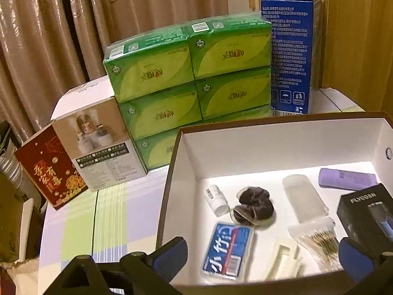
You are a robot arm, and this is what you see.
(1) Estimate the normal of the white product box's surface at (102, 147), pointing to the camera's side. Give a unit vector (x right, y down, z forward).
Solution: x=0.17, y=0.59, z=-0.79
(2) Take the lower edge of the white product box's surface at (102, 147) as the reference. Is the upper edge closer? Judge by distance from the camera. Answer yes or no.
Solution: Yes.
